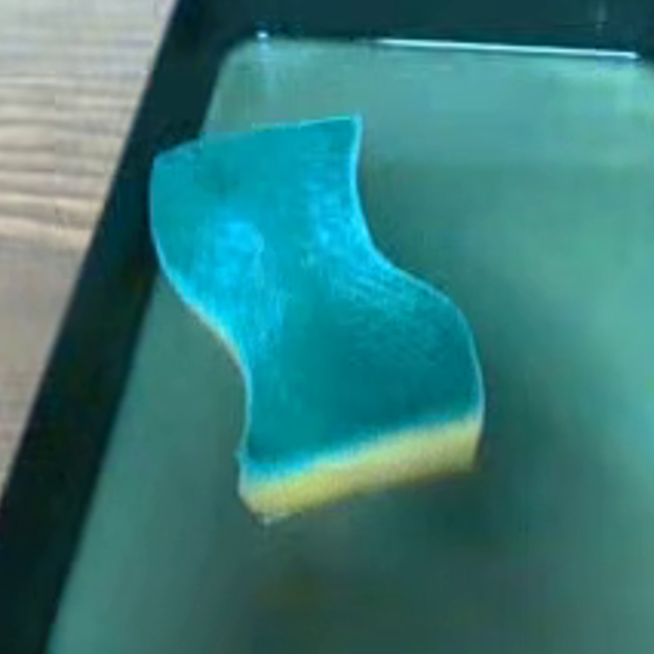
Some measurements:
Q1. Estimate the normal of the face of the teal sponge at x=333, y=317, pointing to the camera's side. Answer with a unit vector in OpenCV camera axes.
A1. x=-0.03, y=-0.52, z=-0.85

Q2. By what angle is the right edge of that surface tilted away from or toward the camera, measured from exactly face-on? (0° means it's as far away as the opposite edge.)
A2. toward by 2°

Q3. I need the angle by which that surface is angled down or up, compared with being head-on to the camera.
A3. up by 32°

